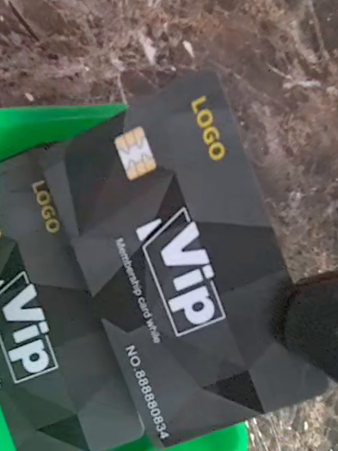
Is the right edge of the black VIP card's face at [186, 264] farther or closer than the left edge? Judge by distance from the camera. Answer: closer
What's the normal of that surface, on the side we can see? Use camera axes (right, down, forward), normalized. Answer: x=-0.28, y=0.03, z=-0.96
